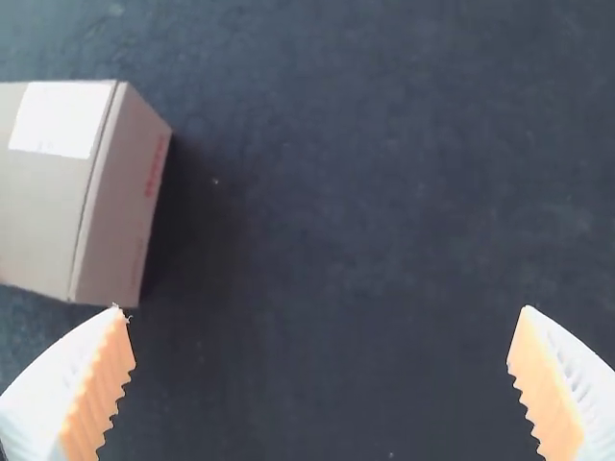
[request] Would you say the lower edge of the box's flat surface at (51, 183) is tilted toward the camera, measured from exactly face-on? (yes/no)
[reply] yes
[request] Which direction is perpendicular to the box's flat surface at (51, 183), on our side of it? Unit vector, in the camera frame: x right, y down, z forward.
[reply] [-0.05, -0.16, -0.99]
